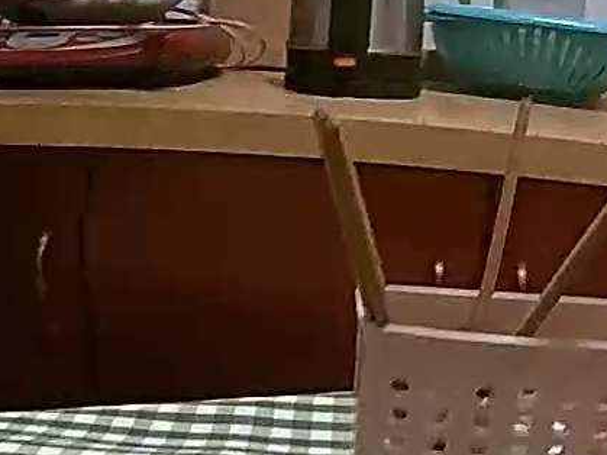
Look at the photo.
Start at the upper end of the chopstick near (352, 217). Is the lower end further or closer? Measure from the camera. Further.
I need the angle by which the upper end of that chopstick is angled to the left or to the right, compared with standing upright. 18° to the left.
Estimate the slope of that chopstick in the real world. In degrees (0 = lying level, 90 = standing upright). 67°.
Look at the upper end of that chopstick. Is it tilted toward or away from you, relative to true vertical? Toward me.
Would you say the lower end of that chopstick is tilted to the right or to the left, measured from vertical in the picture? To the right.
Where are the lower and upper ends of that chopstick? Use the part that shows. (382, 326) and (322, 108)
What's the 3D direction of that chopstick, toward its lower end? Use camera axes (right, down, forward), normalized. (0.26, 0.86, 0.44)
